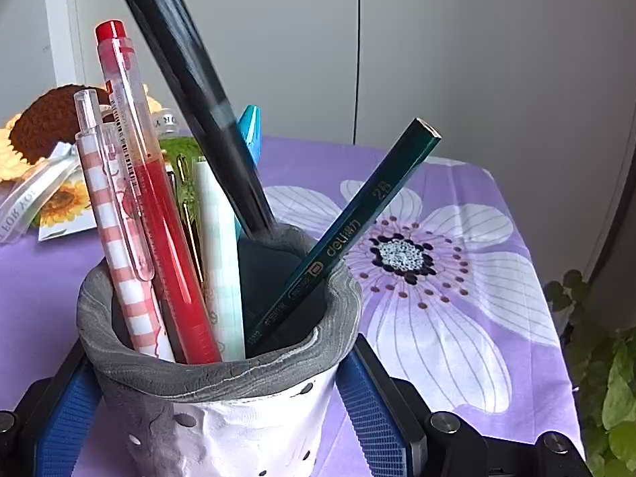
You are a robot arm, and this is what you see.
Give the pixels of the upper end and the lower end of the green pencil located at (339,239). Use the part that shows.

(428,125) and (242,349)

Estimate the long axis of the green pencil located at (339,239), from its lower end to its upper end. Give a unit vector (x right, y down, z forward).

[0.56, -0.69, -0.45]

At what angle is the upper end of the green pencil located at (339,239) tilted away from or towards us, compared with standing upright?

1° away

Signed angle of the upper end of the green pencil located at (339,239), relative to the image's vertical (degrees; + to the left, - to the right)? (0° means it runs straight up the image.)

-40

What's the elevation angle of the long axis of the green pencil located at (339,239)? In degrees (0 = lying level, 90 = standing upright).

60°

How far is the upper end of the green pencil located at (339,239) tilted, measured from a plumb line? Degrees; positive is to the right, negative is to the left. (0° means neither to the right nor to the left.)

30

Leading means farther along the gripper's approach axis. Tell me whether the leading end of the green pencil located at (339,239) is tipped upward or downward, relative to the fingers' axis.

down

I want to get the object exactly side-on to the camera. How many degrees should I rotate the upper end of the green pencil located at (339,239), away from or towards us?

turn it 29° away from us

